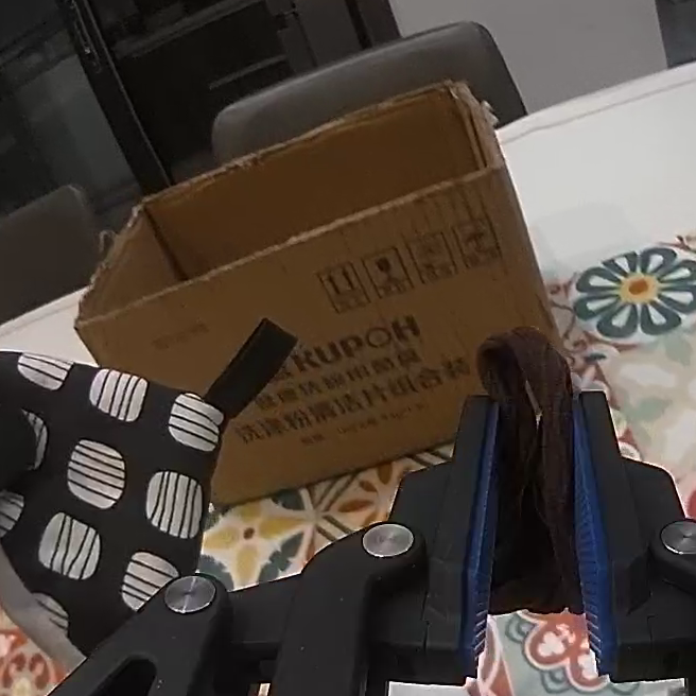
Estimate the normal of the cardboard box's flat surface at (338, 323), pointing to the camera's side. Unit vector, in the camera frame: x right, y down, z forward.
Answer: (0.00, 0.63, -0.78)
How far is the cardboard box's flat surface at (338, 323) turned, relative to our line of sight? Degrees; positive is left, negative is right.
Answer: 1
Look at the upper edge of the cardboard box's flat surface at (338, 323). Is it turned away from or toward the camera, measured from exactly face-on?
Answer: toward
